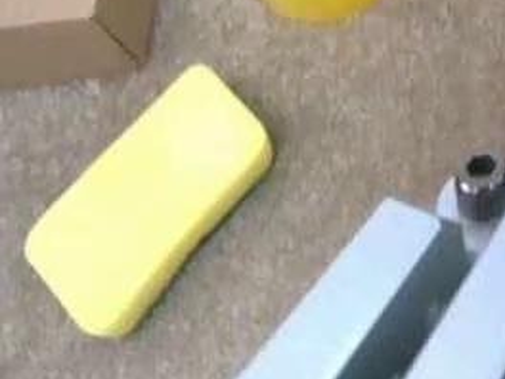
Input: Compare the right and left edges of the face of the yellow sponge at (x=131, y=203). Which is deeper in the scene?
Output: Left.
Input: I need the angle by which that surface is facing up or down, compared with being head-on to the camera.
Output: Up by 22 degrees.
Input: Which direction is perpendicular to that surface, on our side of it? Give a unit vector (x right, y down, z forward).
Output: [-0.14, -0.36, -0.92]
